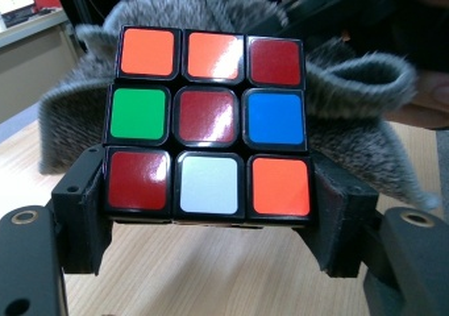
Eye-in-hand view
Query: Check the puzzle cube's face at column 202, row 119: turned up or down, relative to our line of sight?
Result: up
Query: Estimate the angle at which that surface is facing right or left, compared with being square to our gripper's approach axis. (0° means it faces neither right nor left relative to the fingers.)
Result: 3 degrees left
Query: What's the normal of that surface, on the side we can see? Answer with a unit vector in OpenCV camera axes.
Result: x=0.15, y=-0.23, z=-0.96
